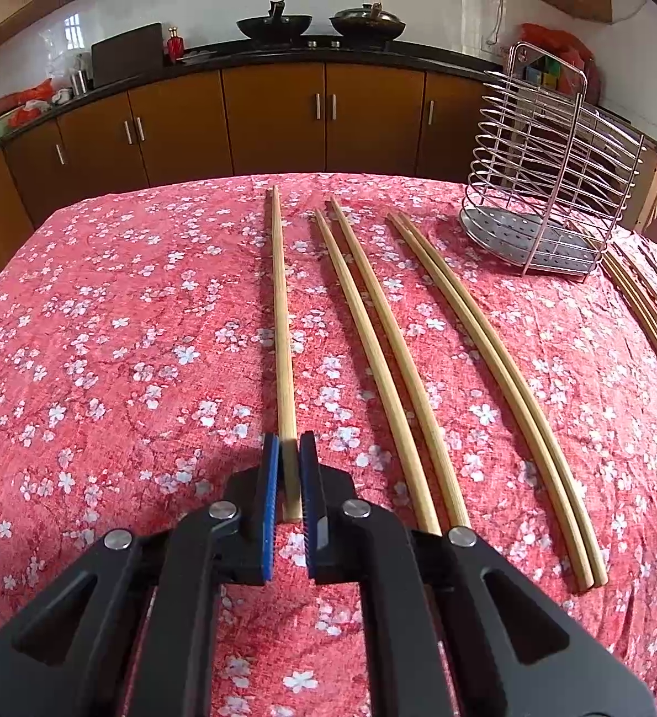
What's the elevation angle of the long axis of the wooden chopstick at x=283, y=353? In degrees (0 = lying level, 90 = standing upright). 1°
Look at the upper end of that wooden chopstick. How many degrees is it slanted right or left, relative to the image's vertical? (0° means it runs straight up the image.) 3° left
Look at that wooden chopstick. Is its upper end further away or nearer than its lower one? Further away
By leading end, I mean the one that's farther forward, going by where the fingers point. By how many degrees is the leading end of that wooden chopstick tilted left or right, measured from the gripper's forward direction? 4° left
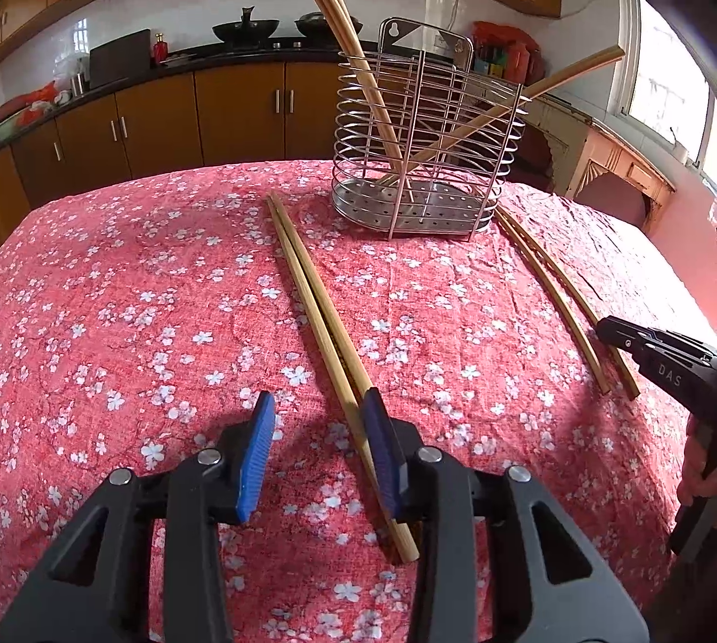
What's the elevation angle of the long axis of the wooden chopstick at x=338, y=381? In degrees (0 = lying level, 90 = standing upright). 1°
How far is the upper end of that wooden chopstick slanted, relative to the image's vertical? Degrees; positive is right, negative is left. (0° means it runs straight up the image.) -21
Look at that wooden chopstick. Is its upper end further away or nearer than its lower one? Further away
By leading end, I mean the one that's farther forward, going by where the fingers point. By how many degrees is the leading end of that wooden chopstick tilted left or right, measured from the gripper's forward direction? 21° left
